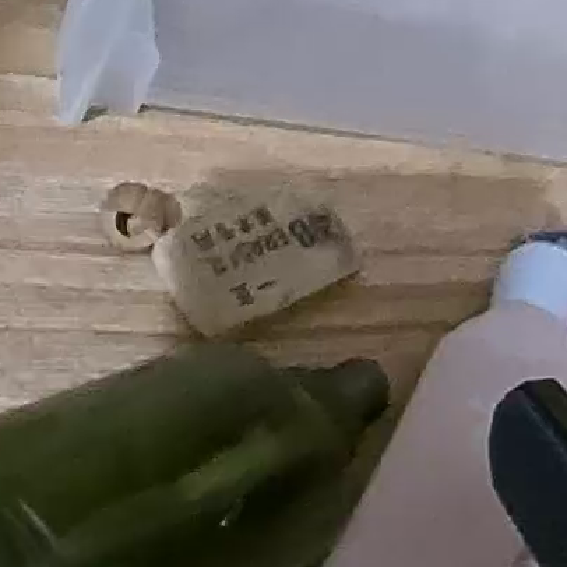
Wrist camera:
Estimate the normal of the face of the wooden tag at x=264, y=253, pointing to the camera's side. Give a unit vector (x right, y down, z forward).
[0.42, -0.48, -0.77]

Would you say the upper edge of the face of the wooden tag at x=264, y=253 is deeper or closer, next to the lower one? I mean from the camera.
deeper

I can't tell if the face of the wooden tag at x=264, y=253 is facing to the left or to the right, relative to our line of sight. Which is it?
right

